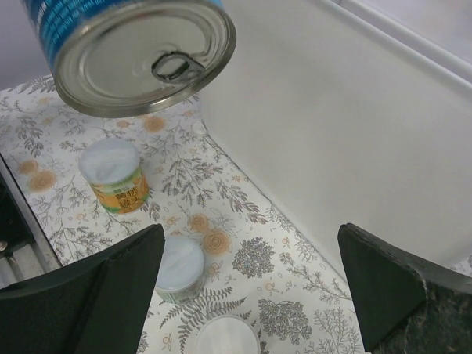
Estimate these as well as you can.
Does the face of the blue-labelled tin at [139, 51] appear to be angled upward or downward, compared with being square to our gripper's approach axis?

Down.

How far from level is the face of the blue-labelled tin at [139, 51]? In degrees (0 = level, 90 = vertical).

77°.

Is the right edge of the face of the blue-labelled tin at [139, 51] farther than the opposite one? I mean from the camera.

Yes.

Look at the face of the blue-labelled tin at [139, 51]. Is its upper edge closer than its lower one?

Yes.

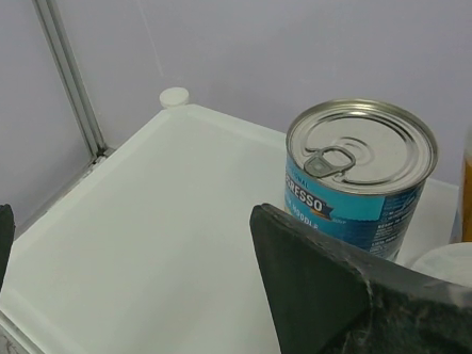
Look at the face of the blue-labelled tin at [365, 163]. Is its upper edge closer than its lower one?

No.

